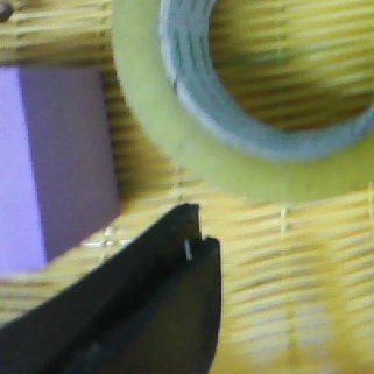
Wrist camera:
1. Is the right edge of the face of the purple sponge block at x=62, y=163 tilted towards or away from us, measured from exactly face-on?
Away from us
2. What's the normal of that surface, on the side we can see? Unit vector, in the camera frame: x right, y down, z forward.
x=0.95, y=-0.12, z=-0.28
